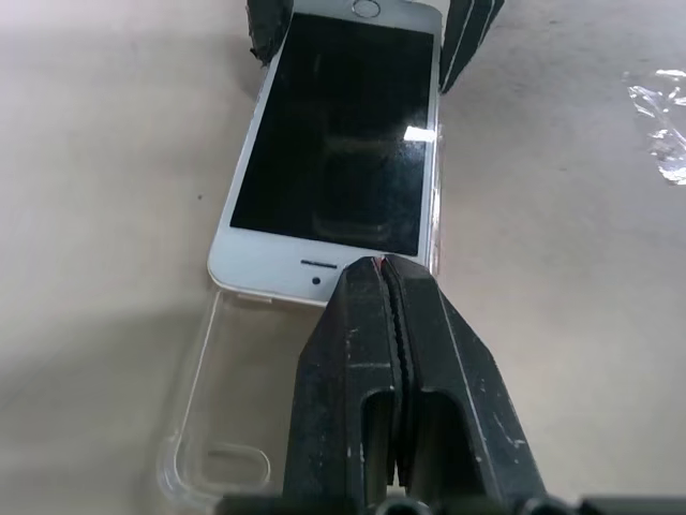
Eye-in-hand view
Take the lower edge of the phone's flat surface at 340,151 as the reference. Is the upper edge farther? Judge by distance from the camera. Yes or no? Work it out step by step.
Normal (right, down, forward): (0.03, -0.39, -0.92)
Result: Yes
